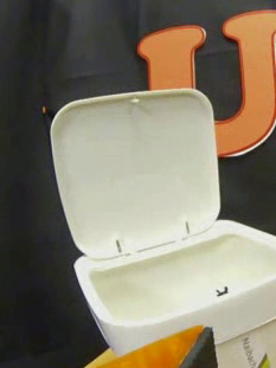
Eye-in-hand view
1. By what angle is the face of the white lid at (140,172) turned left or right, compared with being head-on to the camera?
19 degrees right.
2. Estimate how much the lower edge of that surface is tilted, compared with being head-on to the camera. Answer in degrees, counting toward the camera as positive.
-13
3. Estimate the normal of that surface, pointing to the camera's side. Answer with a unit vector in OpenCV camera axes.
(0.31, 0.25, -0.92)
